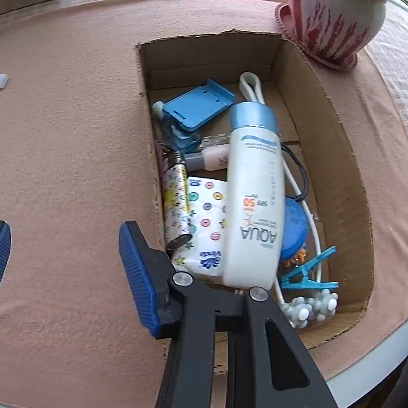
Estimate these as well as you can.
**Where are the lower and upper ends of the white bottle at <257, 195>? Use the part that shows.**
<250, 288> and <249, 101>

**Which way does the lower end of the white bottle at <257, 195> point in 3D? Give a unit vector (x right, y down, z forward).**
[-0.08, 0.92, -0.38]

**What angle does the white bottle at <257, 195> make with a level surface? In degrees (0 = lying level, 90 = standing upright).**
4°.

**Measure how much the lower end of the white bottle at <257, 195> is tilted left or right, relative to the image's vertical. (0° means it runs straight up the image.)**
0°.

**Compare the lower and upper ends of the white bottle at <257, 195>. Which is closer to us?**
Lower.

